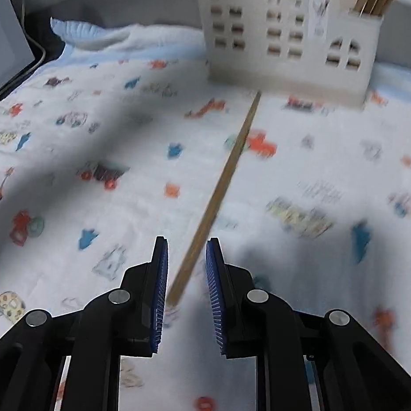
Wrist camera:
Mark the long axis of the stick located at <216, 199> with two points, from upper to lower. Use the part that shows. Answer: <259, 91> and <168, 305>
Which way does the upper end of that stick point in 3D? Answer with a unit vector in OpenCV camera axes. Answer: [0.36, -0.79, 0.50]
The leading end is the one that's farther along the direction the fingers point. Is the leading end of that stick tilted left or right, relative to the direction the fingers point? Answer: right
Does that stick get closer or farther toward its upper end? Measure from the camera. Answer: farther
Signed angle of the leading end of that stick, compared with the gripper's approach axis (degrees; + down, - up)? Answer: -39
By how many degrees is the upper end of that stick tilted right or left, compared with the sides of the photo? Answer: 23° right
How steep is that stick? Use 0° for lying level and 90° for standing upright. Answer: 0°
